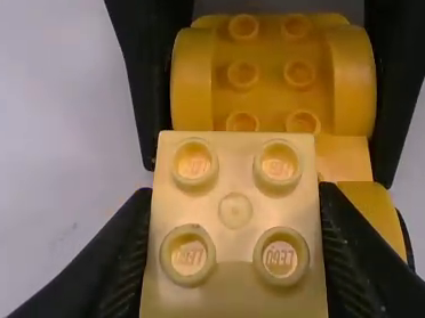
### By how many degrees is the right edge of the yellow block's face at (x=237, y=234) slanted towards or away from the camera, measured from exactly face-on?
towards the camera by 2°

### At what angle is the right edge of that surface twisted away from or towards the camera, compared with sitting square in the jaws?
towards the camera by 2°

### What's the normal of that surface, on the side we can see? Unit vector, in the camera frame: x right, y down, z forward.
x=-0.08, y=-0.28, z=-0.96

